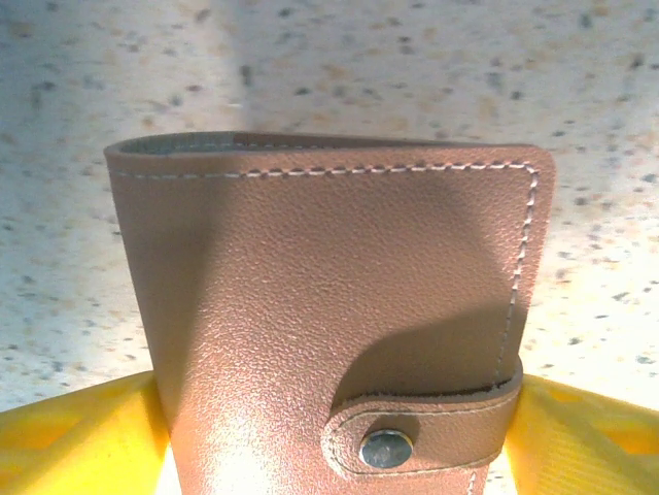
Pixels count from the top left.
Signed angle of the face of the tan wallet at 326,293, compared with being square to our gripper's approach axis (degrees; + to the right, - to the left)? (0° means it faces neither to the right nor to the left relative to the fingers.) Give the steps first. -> Normal (right, down, forward): x=0.06, y=0.38, z=-0.92
Fingers: x=0.02, y=-0.46, z=0.89
Result: 5
